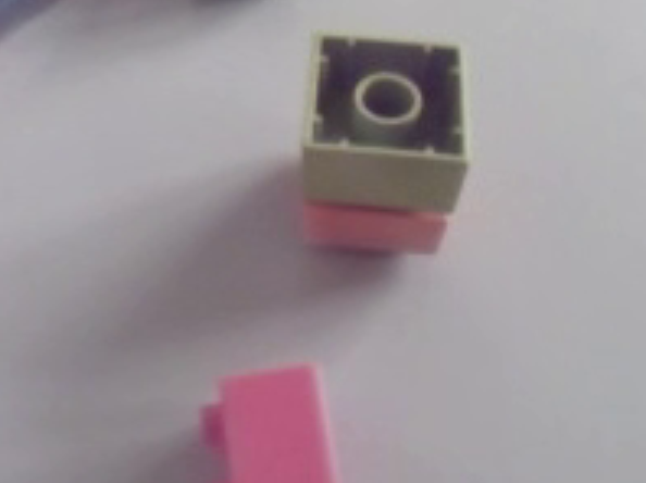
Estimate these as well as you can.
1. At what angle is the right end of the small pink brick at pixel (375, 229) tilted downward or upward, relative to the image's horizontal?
down by 4°
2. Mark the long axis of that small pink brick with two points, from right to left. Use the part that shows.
(447, 235) and (303, 224)
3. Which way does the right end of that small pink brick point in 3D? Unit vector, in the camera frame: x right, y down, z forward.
[1.00, 0.07, -0.06]
